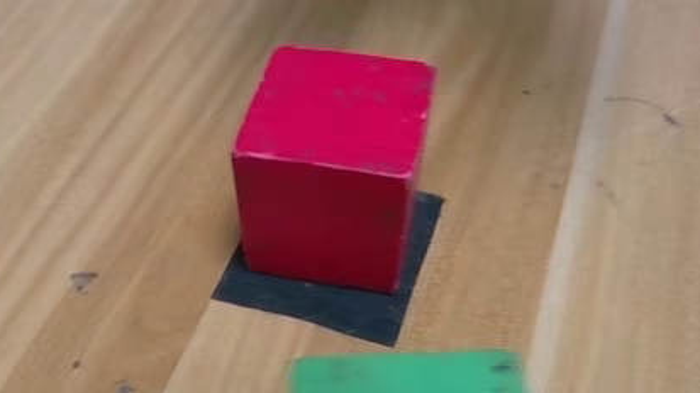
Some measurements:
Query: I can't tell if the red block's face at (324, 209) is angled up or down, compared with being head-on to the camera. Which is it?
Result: down
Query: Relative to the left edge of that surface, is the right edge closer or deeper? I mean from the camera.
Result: closer
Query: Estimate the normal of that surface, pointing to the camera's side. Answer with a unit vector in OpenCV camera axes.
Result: x=-0.17, y=0.63, z=-0.76
